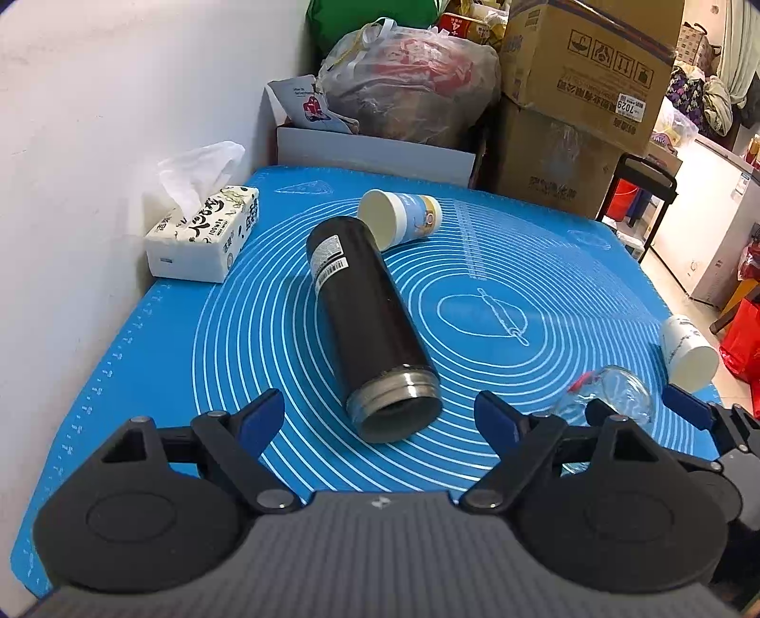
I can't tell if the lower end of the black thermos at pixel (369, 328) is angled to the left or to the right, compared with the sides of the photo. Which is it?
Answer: To the right.
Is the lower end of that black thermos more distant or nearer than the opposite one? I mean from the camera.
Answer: Nearer.
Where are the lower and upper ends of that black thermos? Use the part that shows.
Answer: (407, 438) and (332, 217)
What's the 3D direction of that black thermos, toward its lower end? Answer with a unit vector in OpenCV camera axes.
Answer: x=0.27, y=0.71, z=-0.65
